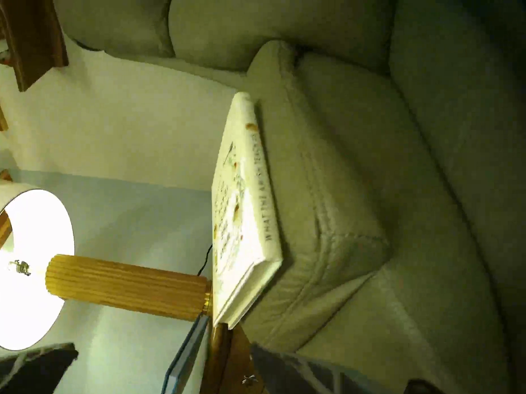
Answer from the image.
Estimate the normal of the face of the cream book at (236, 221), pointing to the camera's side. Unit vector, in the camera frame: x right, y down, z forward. [-0.94, -0.14, -0.31]
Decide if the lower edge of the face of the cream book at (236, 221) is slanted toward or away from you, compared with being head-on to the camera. Toward me.
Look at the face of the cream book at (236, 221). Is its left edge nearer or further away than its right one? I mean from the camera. Further away.
